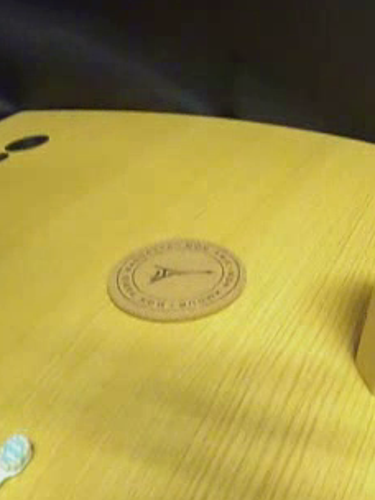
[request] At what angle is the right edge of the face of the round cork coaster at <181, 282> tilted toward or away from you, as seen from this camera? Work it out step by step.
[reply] Normal (right, down, forward): x=-0.06, y=-0.84, z=-0.54
Result: 7 degrees toward.
